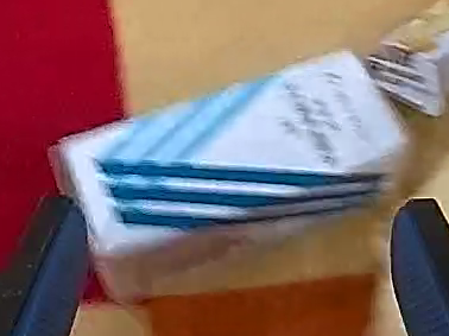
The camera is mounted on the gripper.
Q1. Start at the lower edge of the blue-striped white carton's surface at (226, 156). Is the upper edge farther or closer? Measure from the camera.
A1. Farther.

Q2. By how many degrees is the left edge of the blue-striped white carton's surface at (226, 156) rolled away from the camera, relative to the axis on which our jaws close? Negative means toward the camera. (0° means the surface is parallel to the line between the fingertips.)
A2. -5

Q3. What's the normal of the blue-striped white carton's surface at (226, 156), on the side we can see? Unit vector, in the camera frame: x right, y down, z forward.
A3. x=0.09, y=-0.38, z=-0.92

